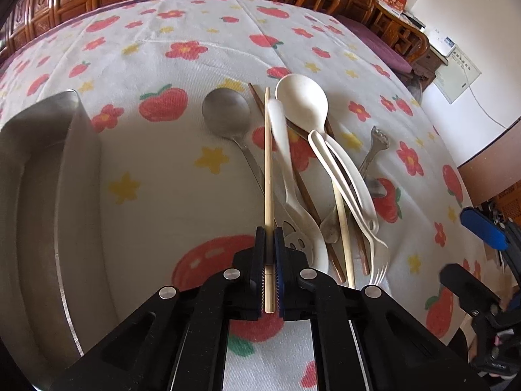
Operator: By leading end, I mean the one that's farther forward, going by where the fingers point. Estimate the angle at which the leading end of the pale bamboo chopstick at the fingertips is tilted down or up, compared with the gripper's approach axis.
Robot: up by 41°
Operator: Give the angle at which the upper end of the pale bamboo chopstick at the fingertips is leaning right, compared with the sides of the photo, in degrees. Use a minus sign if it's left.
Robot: -1
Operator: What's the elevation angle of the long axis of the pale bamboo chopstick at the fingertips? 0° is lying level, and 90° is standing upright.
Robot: 7°
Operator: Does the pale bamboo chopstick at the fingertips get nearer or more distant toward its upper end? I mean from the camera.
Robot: more distant
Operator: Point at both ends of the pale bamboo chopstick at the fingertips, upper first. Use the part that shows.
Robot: (267, 111) and (270, 313)
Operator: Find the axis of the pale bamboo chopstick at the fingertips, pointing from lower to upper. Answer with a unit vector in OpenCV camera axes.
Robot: (0.01, -0.87, 0.50)
